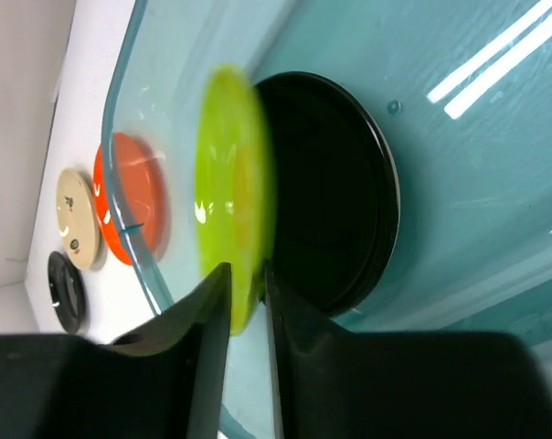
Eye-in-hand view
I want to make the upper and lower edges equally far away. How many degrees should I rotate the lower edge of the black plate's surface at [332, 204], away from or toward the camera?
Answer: Turn it 3 deg toward the camera.
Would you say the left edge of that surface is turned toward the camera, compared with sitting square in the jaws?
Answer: No.
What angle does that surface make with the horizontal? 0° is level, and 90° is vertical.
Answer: 6 deg.
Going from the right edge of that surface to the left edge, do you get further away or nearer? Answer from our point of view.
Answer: Further away.
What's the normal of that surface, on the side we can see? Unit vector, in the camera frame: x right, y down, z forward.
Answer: [-0.61, 0.09, -0.79]
